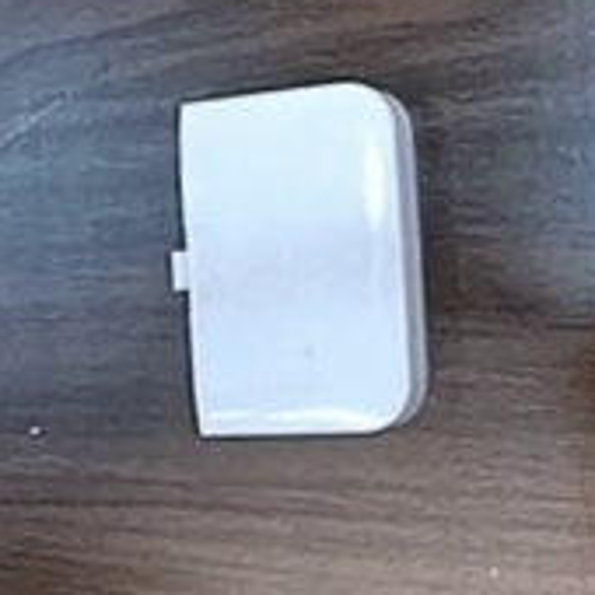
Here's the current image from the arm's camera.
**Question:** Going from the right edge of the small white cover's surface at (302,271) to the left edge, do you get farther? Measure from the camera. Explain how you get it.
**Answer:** Normal (right, down, forward): x=-0.34, y=0.02, z=-0.94
Result: yes

